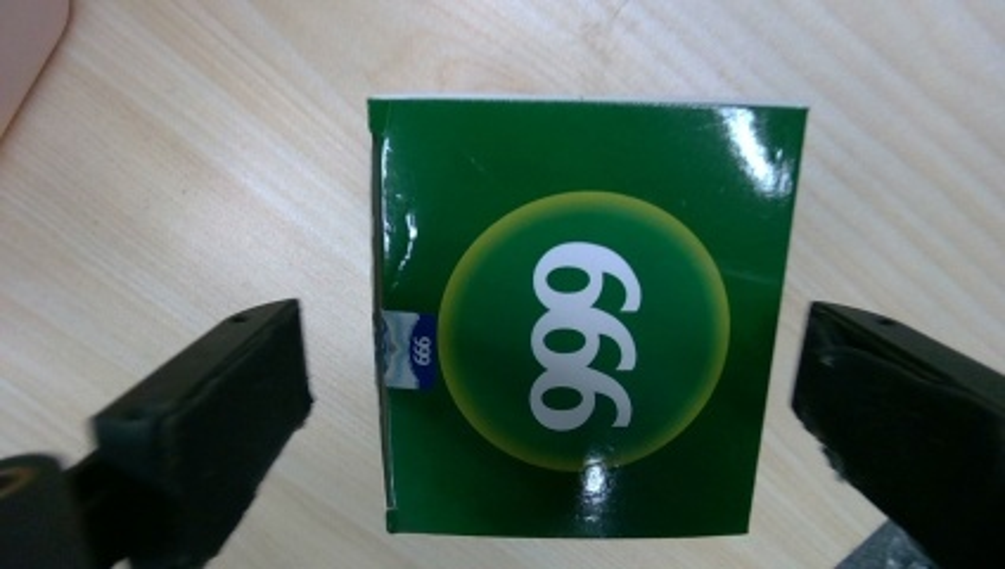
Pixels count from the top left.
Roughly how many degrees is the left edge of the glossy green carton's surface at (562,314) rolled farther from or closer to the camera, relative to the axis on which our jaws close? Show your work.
Normal (right, down, forward): x=0.00, y=0.22, z=-0.97
Line between the fingertips: x=1.00, y=0.01, z=0.01
Result: farther from the camera by 1°
